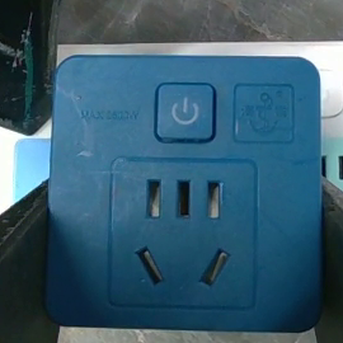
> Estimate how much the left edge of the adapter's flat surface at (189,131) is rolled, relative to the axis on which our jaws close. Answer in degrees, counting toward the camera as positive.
-1
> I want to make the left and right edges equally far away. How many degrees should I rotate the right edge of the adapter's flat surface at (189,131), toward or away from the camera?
turn it 2° away from the camera
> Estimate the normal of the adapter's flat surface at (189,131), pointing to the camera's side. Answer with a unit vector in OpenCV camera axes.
(-0.06, -0.08, -0.99)
